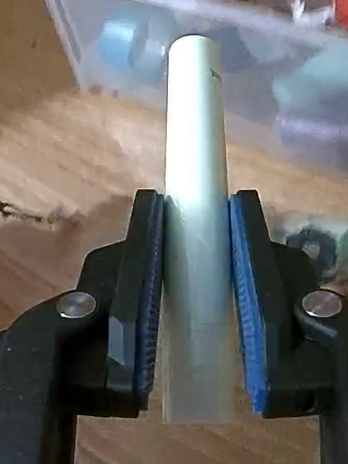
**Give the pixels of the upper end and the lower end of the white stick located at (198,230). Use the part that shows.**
(194,35) and (201,423)

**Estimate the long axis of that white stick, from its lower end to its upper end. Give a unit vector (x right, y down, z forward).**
[0.01, -0.93, 0.38]

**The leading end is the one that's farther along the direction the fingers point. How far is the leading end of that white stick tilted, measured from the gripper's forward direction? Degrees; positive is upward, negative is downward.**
36

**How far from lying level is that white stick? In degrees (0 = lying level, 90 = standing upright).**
9 degrees

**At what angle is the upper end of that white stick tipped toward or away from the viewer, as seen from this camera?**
Away by 26 degrees

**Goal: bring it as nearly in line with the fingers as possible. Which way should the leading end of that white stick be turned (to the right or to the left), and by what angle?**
Turn it right by 1 degree

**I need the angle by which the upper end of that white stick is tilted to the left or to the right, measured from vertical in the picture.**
Left by 1 degree

